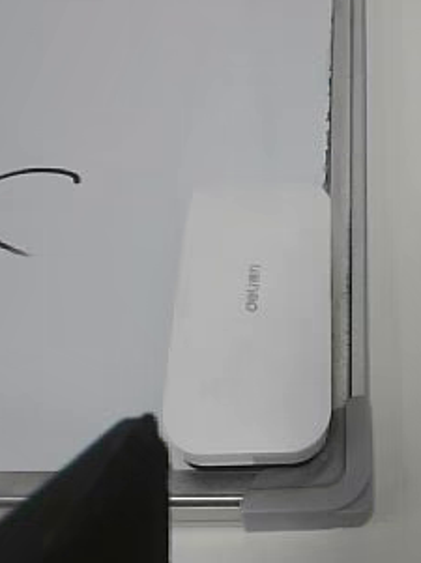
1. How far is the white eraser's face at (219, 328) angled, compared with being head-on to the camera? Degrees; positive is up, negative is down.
40
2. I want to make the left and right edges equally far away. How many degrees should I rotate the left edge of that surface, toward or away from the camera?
Turn it toward the camera by 9 degrees.
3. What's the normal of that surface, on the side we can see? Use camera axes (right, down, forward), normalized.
x=-0.12, y=-0.67, z=-0.73
